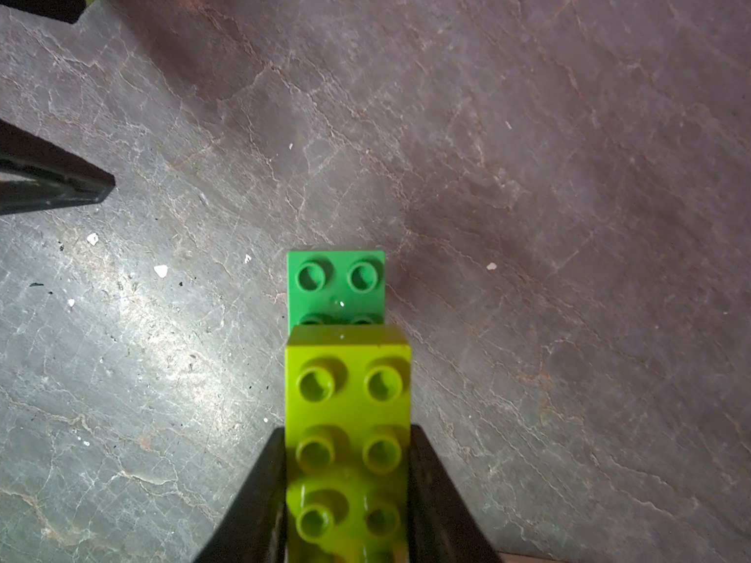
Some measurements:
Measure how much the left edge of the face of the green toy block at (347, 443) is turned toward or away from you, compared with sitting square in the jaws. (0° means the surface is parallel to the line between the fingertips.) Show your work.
Normal (right, down, forward): x=0.14, y=0.09, z=-0.99
Line between the fingertips: x=1.00, y=0.01, z=0.10
Result: 3 degrees toward
